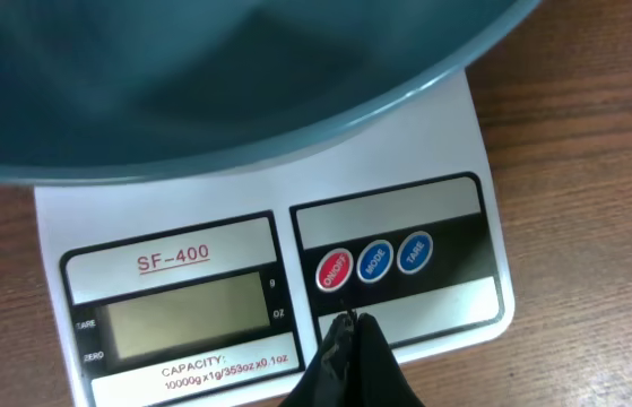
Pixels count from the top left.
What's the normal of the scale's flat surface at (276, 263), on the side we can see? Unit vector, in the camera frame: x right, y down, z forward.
x=-0.01, y=-0.03, z=-1.00
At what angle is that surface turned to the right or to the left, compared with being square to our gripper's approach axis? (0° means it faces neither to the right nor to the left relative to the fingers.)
To the right by 8 degrees.
